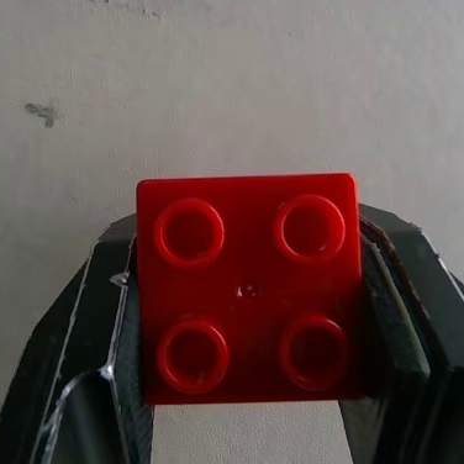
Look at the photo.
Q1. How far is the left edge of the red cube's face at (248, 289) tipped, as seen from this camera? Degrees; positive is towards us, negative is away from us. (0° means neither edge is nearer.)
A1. 4

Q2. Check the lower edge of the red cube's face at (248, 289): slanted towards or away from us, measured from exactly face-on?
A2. away from us

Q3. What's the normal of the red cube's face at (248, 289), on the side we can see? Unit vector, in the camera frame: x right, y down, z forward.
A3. [0.03, 0.07, -1.00]

